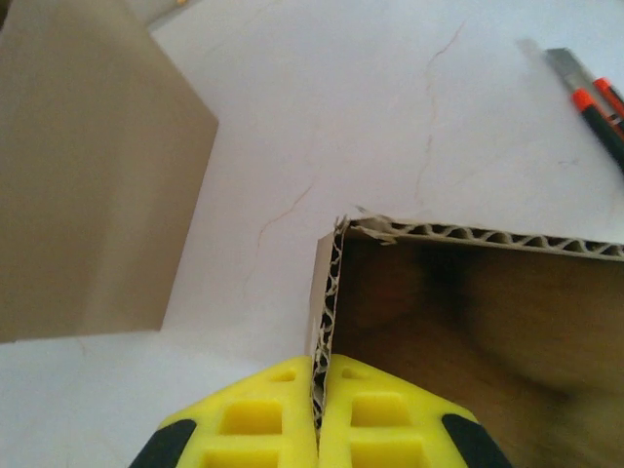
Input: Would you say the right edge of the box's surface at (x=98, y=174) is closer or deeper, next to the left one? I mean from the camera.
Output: Deeper.
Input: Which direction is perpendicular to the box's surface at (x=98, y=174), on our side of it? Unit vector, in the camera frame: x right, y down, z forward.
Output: (0.97, 0.19, -0.17)
